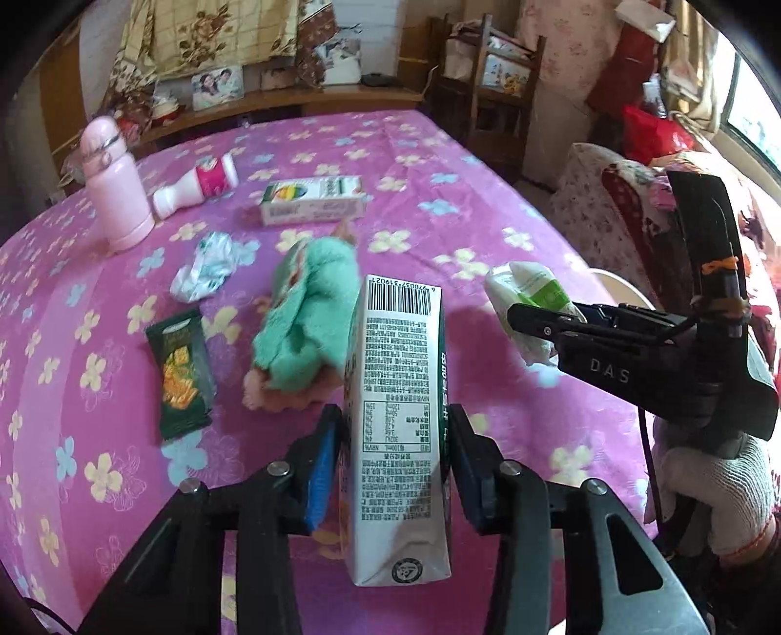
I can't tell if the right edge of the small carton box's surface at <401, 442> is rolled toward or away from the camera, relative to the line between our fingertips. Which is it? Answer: Away.
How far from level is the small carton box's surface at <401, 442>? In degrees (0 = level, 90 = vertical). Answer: 12 degrees.
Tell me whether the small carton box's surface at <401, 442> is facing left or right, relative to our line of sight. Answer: Right.
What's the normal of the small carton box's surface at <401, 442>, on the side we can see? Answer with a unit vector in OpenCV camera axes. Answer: x=0.19, y=-0.45, z=-0.87
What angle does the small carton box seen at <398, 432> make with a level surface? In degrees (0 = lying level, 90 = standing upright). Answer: 11 degrees.
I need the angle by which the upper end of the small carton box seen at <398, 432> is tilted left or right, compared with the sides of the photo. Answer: Right by 1 degree.
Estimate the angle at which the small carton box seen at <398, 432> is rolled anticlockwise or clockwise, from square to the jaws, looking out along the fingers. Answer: Clockwise by 1 degree.
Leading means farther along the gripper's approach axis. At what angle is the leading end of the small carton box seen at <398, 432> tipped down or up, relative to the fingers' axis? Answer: Up by 51 degrees.
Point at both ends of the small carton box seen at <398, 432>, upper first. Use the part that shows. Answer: <399, 274> and <395, 587>
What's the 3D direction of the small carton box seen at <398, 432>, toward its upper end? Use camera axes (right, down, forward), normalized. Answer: x=0.02, y=-0.89, z=0.46
